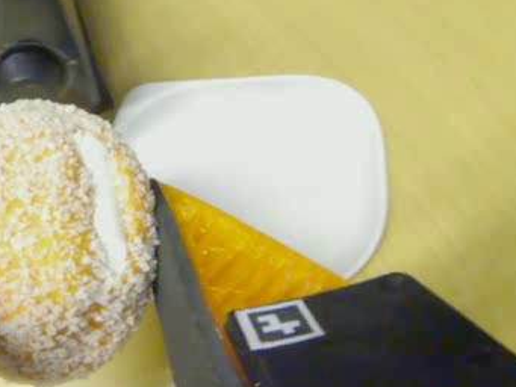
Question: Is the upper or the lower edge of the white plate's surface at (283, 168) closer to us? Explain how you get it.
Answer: Normal (right, down, forward): [-0.17, -0.43, -0.89]
Result: The lower edge

